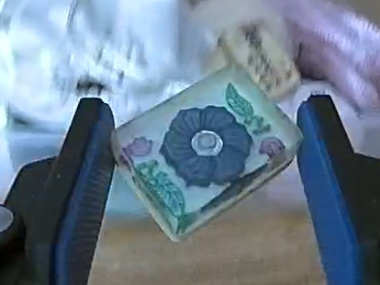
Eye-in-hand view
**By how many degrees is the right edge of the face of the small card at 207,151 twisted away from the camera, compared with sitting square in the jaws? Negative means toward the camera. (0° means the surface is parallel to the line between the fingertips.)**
-3

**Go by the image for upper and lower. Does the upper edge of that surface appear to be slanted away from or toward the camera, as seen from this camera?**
away from the camera

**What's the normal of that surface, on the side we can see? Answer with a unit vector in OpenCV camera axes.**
[-0.08, -0.28, -0.96]

